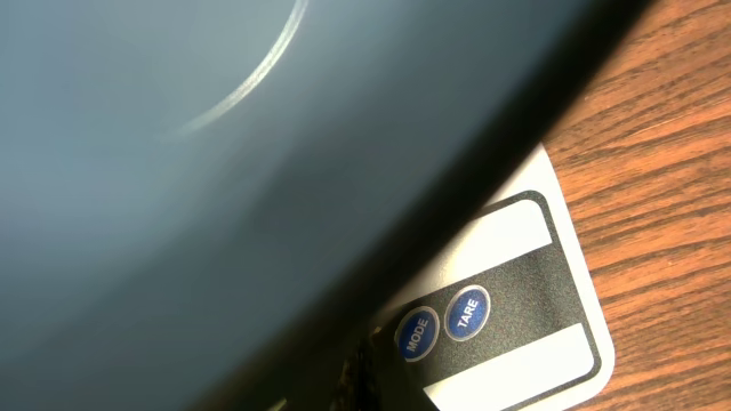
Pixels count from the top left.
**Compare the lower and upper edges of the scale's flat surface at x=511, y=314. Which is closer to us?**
Upper

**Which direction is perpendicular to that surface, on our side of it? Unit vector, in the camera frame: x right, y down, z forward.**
x=0.02, y=0.11, z=-0.99

